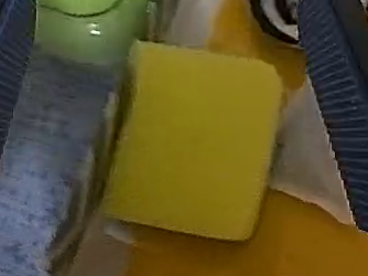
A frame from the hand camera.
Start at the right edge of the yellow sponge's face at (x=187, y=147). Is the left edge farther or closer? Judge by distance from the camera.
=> farther
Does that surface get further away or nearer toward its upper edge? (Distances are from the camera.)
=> further away
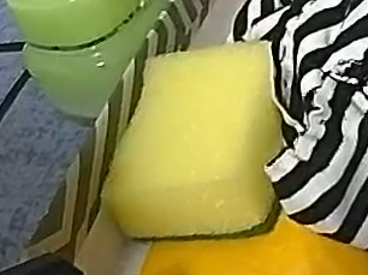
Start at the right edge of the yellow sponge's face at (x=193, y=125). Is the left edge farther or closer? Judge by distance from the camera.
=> farther
